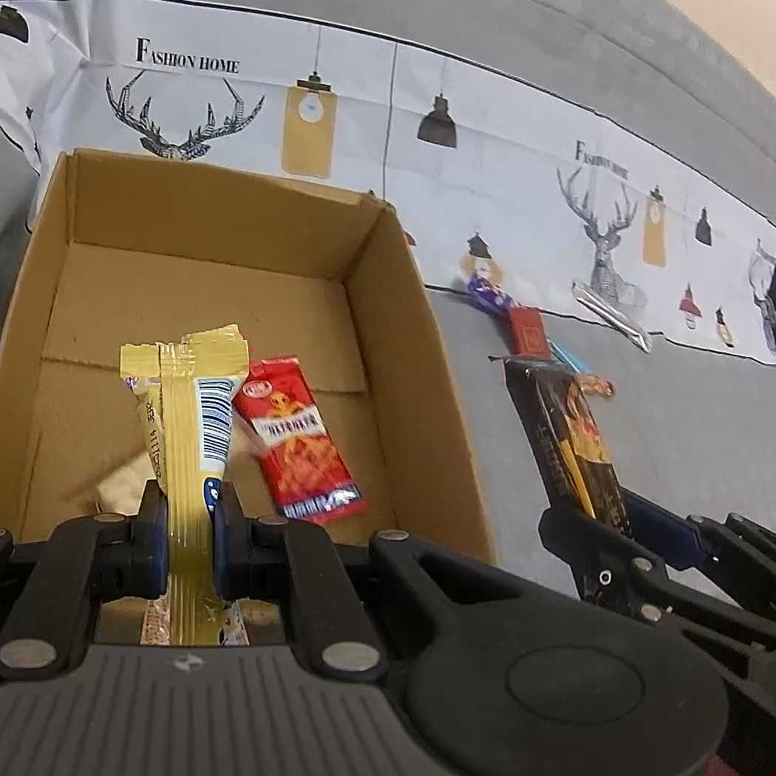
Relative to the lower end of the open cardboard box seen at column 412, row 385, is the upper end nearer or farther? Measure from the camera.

farther

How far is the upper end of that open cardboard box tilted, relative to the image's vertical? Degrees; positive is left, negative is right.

14

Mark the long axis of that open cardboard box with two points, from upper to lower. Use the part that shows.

column 357, row 201 and column 449, row 572

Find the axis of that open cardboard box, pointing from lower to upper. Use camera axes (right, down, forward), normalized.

[-0.19, -0.83, 0.53]

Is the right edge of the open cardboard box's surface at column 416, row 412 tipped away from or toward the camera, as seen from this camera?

toward

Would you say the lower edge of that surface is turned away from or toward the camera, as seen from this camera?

toward

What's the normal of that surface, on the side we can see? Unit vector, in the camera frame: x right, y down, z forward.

[-0.86, -0.12, -0.49]

